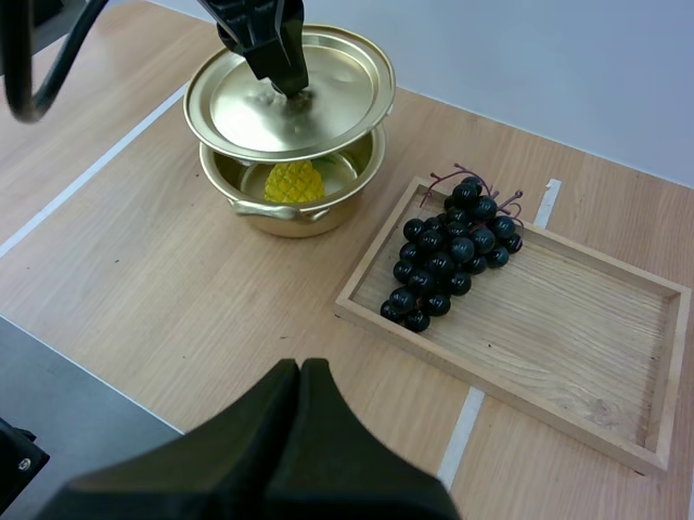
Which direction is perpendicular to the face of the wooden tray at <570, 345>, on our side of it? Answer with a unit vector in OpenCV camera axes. [-0.01, -0.51, -0.86]
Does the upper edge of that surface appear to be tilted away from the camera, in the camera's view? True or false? True
